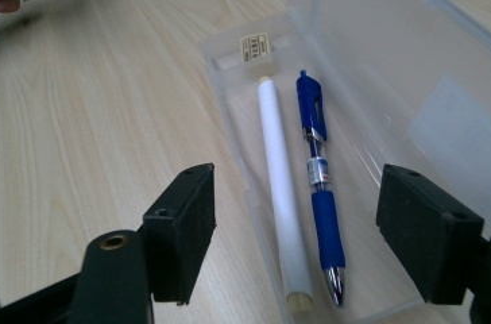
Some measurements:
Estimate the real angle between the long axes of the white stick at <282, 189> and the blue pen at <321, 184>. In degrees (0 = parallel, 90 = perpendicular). 5 deg
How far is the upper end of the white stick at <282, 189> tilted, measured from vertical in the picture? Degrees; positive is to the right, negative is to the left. -9
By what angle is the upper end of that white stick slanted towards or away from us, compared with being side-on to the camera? 31 deg away
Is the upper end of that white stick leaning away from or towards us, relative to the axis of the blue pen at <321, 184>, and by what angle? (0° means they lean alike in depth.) 1 deg away
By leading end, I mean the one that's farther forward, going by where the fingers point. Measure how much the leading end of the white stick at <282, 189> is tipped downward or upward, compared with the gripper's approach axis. 40 deg up
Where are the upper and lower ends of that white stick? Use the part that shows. <264, 77> and <301, 310>
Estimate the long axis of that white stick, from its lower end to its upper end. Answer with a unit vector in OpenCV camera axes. [-0.07, -0.84, 0.53]
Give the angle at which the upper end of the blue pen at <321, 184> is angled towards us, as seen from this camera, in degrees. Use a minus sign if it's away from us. -30
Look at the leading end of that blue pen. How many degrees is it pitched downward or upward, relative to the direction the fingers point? 41 deg up
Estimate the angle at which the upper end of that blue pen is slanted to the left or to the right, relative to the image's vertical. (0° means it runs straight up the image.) 8 deg left
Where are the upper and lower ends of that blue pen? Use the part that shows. <306, 70> and <337, 307>
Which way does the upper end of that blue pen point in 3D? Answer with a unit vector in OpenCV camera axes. [0.01, -0.86, 0.52]
